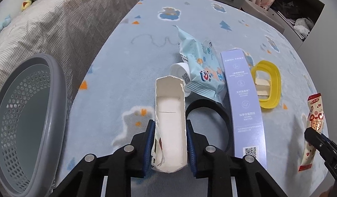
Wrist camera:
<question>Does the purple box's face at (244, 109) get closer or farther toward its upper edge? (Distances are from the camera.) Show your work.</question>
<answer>Normal (right, down, forward): [-0.42, -0.48, -0.77]
Result: Farther.</answer>
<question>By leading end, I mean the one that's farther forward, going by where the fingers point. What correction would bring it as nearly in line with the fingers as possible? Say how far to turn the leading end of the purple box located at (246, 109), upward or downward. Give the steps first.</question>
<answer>Ends: upper (230, 49); lower (251, 171)
Axis, lower to upper (right, down, forward): [0.09, -0.87, 0.49]
Fingers: [-0.01, -0.29, 0.96]
Result: Turn it down by 44 degrees.</answer>
